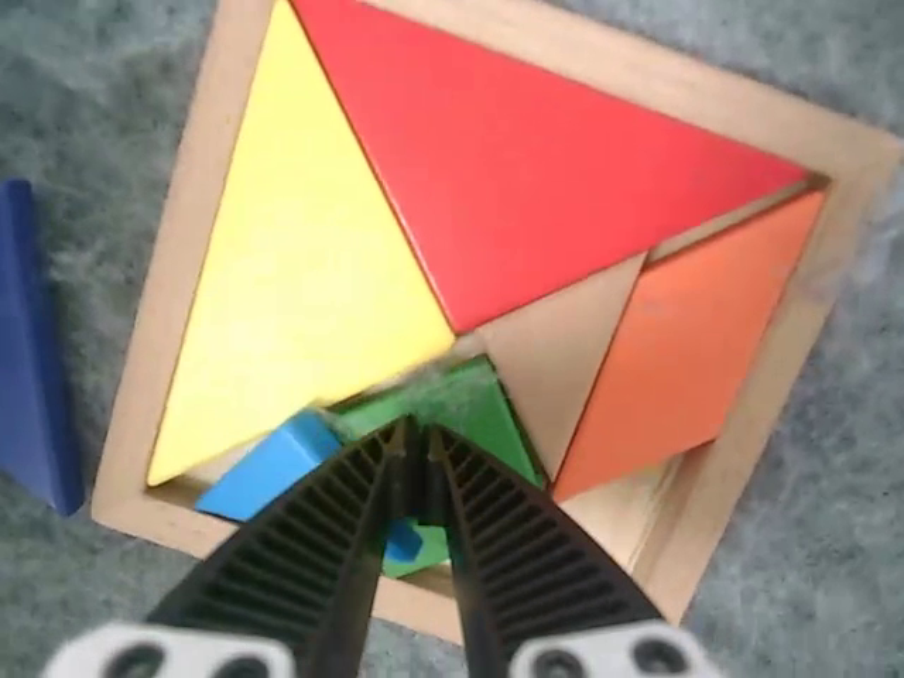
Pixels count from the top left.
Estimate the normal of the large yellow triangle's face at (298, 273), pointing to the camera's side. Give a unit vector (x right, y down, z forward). x=-0.06, y=0.20, z=-0.98
